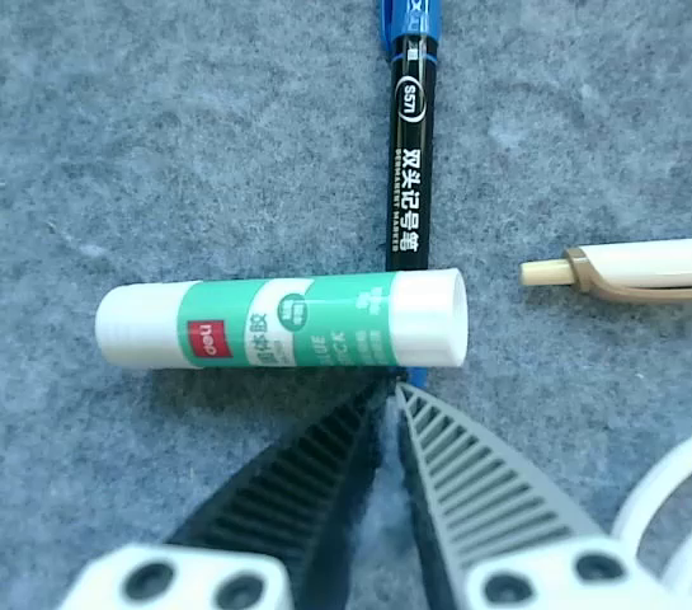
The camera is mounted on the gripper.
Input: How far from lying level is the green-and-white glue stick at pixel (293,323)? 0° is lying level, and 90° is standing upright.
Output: 6 degrees
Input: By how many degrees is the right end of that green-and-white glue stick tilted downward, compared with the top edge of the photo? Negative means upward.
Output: -1
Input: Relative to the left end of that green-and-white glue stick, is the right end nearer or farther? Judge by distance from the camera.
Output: nearer
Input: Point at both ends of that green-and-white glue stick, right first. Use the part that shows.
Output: (467,318) and (95,328)
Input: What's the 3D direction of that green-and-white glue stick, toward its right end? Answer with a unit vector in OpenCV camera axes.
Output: (0.95, -0.03, -0.30)
